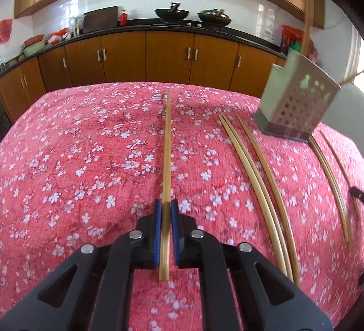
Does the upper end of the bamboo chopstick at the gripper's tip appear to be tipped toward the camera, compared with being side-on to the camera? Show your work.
Ends: upper (x=168, y=90); lower (x=164, y=281)
Axis, lower to upper (right, down, forward): [-0.05, -0.77, 0.64]
Result: no

